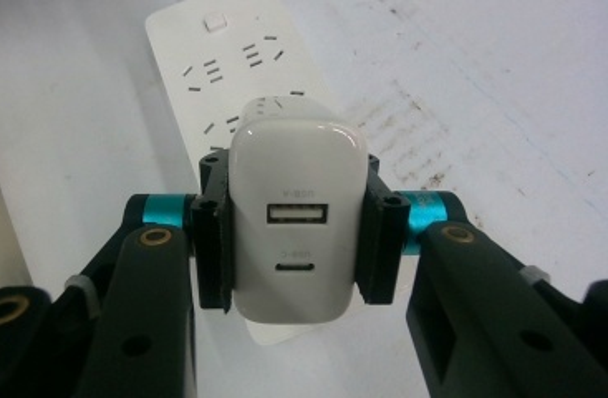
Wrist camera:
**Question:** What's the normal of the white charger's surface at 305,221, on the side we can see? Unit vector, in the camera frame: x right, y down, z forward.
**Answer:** (0.15, 0.31, -0.94)

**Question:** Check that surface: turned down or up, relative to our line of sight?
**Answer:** Down.

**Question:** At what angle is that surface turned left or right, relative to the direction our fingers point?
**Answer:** Right by 1°.

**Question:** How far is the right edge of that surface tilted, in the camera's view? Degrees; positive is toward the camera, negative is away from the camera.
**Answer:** -9

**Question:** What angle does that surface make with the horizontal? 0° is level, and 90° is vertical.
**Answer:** 36°.

